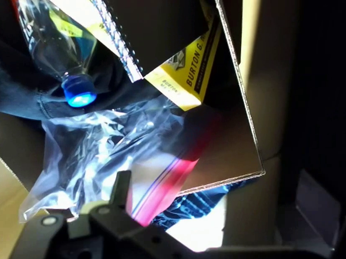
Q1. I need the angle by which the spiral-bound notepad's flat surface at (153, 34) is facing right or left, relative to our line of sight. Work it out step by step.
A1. Normal (right, down, forward): x=0.68, y=-0.06, z=-0.73
Result: 41° right

